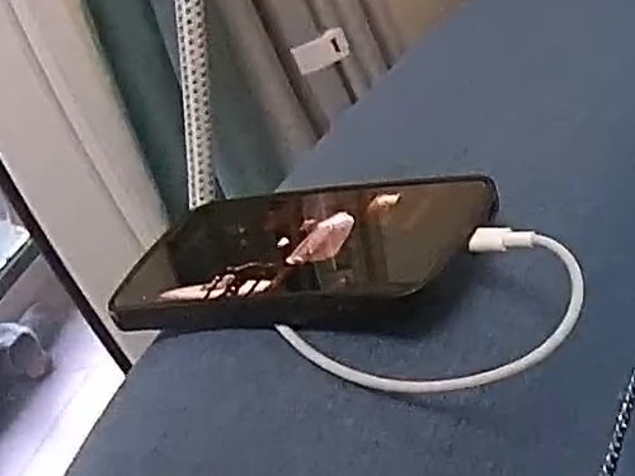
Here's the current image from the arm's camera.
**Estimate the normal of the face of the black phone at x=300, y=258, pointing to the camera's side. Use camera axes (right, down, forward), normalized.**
[-0.35, -0.82, -0.45]

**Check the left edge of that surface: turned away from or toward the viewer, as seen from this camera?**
Away from the viewer

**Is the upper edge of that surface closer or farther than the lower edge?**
Farther

